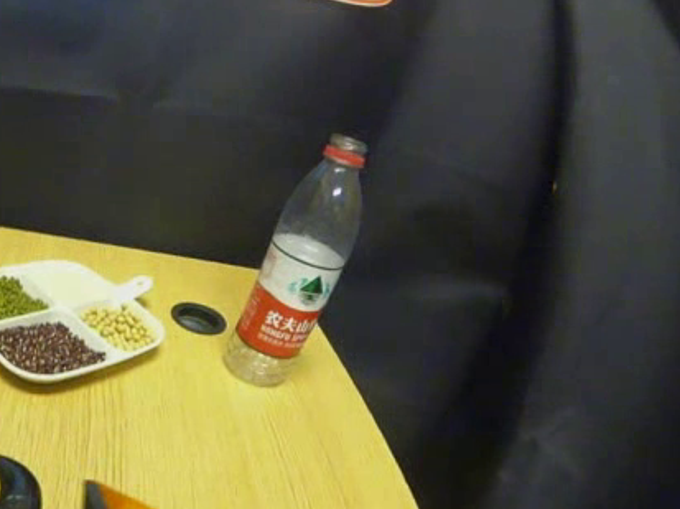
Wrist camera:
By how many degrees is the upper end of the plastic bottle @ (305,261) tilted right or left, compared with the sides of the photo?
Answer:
Right by 22°.
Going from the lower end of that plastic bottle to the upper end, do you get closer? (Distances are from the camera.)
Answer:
Yes.
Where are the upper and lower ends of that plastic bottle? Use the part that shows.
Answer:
(348,136) and (247,381)
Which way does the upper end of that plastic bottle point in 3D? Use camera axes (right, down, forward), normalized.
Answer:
[0.37, -0.92, -0.14]
